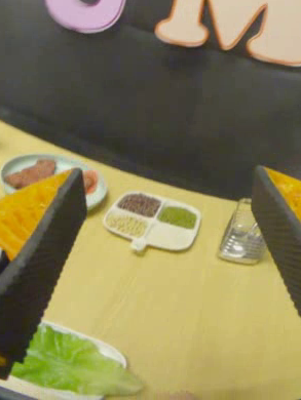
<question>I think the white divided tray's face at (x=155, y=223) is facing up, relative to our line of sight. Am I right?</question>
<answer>Yes</answer>
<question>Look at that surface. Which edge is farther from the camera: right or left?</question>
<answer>Right</answer>
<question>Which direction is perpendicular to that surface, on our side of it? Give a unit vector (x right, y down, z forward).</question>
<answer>(0.20, -0.73, -0.66)</answer>
